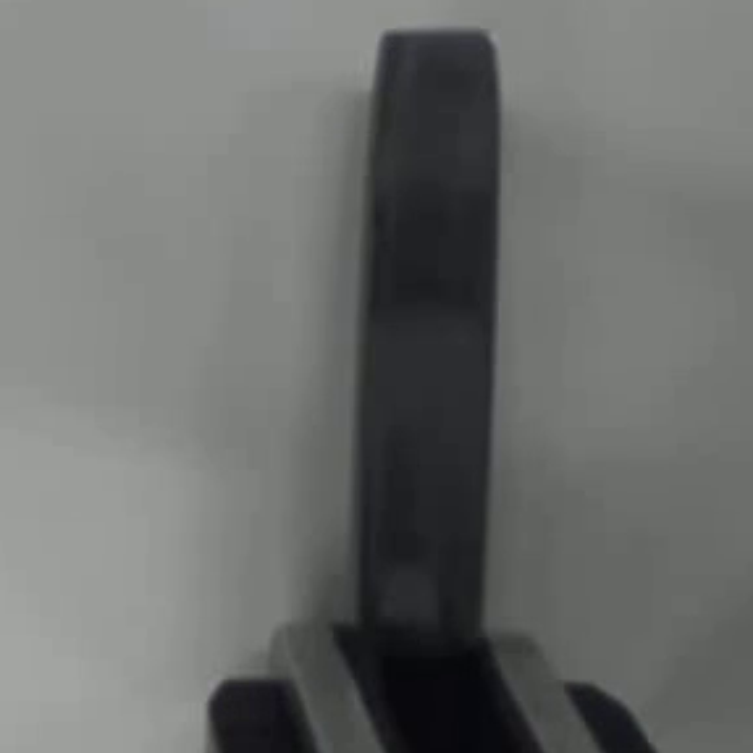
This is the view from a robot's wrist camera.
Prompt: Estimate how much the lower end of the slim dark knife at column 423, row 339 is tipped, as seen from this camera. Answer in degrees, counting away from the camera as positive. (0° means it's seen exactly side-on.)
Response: 7

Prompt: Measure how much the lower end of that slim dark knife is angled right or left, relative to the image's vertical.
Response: 2° left

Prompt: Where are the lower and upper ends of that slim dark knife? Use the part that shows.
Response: column 415, row 637 and column 431, row 30

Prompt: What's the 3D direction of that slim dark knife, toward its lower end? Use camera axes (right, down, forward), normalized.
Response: x=-0.01, y=0.99, z=0.13

